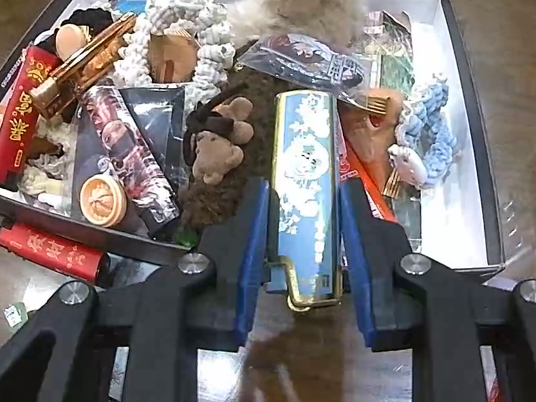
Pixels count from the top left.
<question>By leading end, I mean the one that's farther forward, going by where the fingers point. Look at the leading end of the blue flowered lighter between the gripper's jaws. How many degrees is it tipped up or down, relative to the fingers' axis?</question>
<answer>up by 37 degrees</answer>
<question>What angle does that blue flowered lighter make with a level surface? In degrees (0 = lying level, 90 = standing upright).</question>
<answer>4 degrees</answer>
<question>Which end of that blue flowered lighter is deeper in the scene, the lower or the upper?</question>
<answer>upper</answer>
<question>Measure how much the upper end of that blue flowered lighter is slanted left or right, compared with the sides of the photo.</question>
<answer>0 degrees</answer>
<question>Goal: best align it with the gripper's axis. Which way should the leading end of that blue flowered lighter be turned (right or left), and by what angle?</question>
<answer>0 degrees</answer>
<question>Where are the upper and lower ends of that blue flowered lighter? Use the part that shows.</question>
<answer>(305,90) and (305,310)</answer>
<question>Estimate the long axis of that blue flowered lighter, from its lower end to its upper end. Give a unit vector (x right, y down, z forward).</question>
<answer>x=0.05, y=-0.93, z=0.36</answer>
